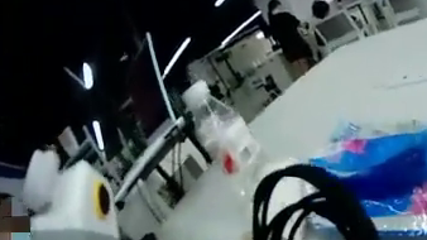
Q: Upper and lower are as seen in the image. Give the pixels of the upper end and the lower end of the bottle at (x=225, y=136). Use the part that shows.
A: (x=191, y=85) and (x=263, y=185)
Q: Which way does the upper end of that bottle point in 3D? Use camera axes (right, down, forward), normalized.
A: [-0.59, -0.80, 0.11]
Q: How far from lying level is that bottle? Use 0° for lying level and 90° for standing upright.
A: 78°
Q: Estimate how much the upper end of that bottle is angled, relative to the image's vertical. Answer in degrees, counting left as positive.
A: 36
